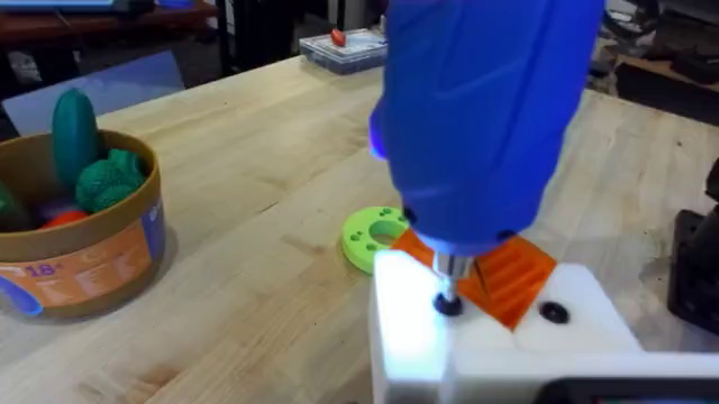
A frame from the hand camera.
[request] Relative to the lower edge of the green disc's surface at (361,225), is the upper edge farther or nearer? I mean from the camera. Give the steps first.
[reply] Normal (right, down, forward): (0.09, -0.79, -0.61)
Result: farther
